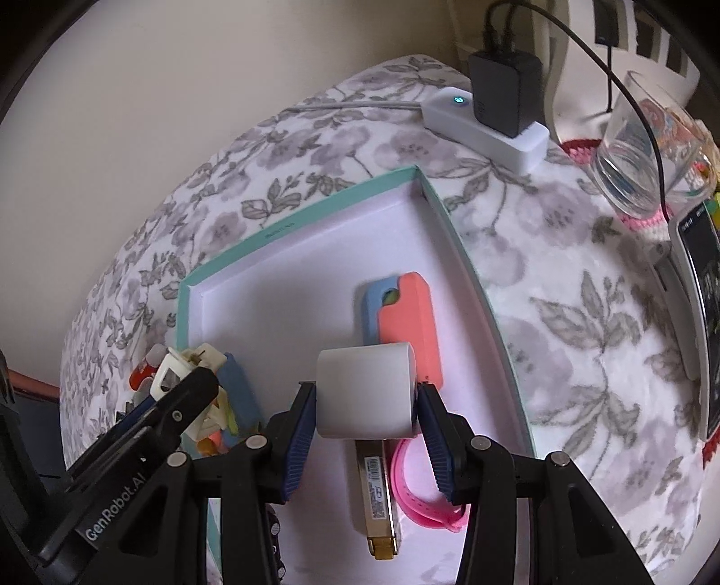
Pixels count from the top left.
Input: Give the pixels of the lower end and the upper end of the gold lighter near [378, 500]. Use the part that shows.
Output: [388, 559] and [369, 438]
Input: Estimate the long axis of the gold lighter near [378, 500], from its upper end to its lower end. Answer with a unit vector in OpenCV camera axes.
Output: (0.13, 0.91, -0.38)
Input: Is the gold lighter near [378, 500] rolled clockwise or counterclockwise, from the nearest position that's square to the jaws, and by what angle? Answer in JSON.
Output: {"direction": "counterclockwise", "degrees": 9}
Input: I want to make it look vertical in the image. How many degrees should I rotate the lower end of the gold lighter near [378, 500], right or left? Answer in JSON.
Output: {"turn": "left", "degrees": 9}
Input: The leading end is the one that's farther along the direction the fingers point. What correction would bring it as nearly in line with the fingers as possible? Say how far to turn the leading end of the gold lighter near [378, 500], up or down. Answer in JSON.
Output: {"turn": "down", "degrees": 58}
